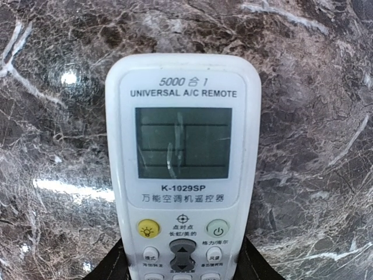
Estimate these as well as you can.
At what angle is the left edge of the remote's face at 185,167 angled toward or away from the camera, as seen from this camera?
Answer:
1° toward the camera
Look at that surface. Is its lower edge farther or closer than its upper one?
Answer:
farther
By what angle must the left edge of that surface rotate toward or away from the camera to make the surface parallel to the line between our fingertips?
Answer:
0°
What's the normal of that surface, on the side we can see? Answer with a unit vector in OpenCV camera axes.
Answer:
(0.02, 0.24, -0.97)
